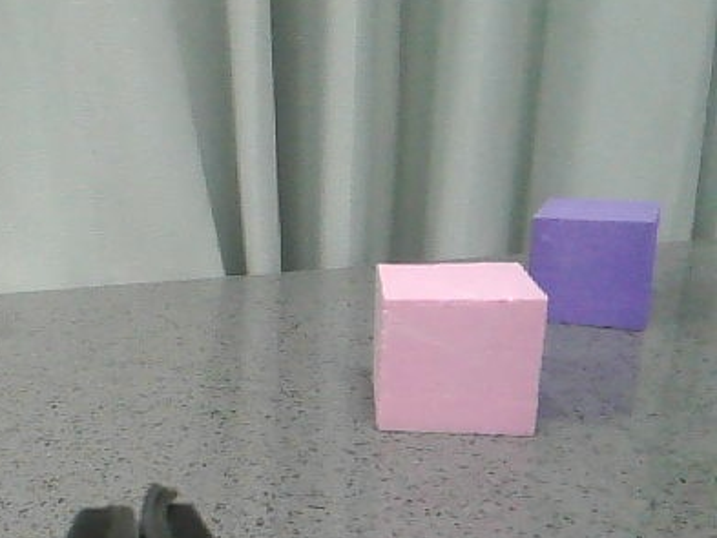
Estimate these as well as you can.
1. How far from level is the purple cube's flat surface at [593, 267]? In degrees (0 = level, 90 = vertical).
90 degrees
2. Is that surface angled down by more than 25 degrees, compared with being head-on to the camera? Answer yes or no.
No
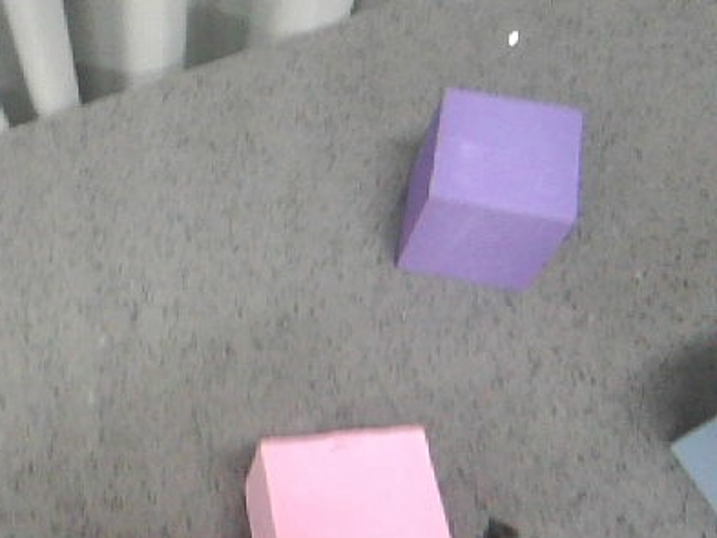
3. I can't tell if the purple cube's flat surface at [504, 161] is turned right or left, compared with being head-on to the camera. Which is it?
Right
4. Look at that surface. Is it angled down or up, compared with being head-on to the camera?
Up
